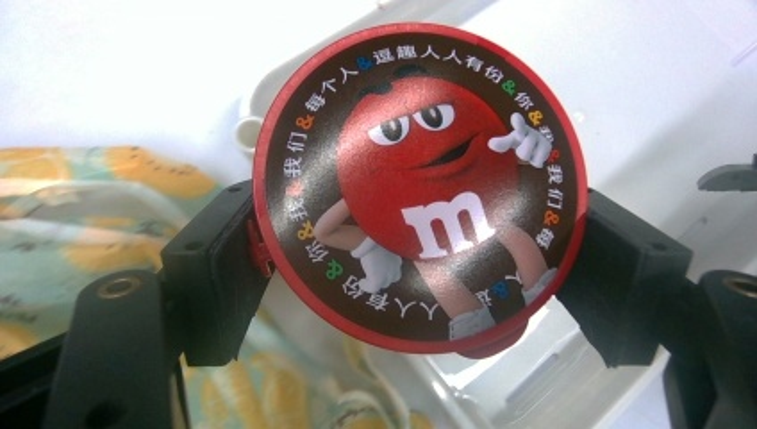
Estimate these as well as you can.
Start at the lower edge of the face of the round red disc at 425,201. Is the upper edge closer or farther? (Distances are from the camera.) Farther
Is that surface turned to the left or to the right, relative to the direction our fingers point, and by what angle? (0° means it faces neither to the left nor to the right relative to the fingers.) 7 deg right
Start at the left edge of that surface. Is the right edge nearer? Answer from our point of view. No
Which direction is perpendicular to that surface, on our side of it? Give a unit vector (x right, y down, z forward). x=0.11, y=-0.16, z=-0.98
